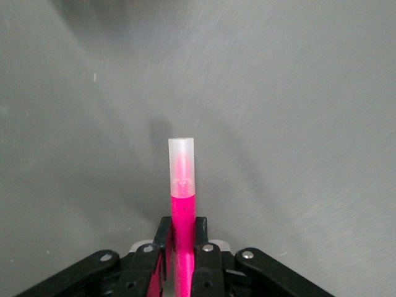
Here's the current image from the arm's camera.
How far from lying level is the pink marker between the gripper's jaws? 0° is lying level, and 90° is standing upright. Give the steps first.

Ends: upper (182,138); lower (184,296)
Axis, lower to upper (right, down, forward): (-0.01, -1.00, -0.06)
Up: (-0.01, 0.08, -1.00)
Result: 1°.

